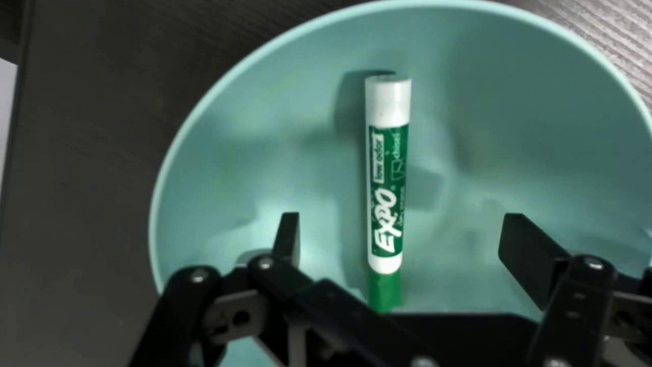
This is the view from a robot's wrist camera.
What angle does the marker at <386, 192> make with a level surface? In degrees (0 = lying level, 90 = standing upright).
0°.
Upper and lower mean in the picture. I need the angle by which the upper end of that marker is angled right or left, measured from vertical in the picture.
Right by 1°.
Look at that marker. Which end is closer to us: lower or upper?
Upper.
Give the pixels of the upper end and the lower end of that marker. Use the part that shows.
<389, 74> and <383, 312>
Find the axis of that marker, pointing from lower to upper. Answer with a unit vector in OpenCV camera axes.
x=-0.05, y=-0.89, z=-0.45
